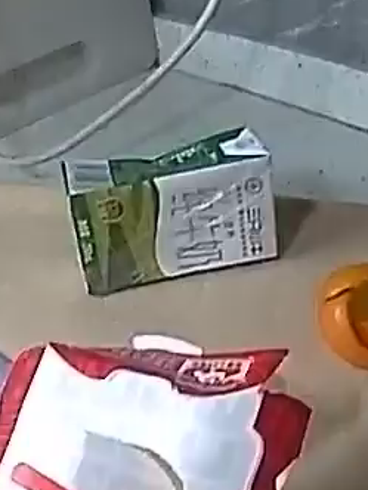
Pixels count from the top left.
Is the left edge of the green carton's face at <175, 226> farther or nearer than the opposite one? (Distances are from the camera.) Nearer.
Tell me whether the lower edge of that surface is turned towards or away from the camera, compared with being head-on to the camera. Away.
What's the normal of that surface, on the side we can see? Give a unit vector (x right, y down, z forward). x=0.22, y=0.53, z=-0.82
